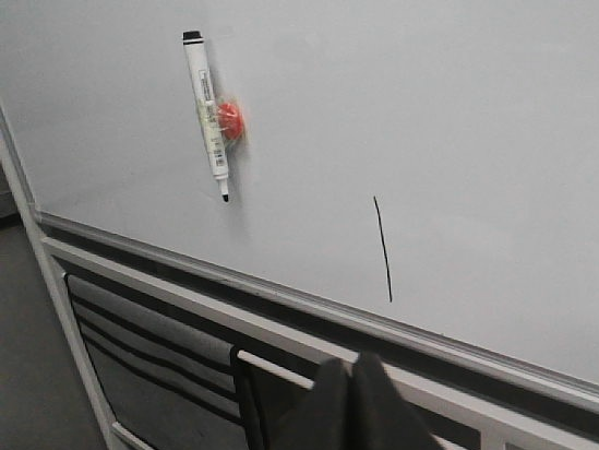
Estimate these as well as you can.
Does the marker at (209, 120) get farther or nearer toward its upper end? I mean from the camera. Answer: nearer
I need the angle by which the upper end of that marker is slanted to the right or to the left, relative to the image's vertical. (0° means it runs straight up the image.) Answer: 12 deg left
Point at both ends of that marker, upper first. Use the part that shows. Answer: (189, 31) and (226, 201)
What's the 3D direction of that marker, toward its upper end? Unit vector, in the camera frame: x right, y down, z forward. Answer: x=-0.14, y=-0.92, z=-0.37
